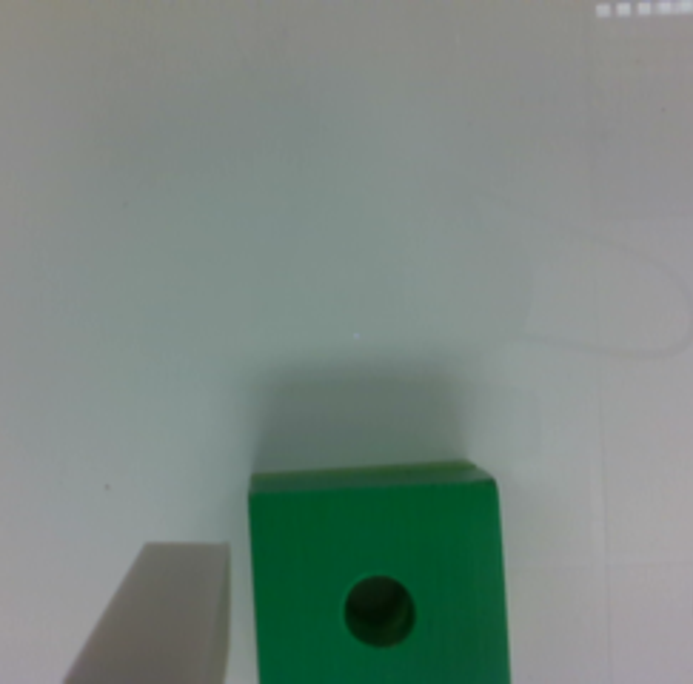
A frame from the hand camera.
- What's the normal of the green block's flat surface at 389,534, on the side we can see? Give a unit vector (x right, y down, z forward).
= (0.07, 0.01, -1.00)
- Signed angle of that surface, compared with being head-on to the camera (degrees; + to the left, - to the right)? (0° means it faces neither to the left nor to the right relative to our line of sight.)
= -7
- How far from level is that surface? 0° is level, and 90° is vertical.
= 1°.
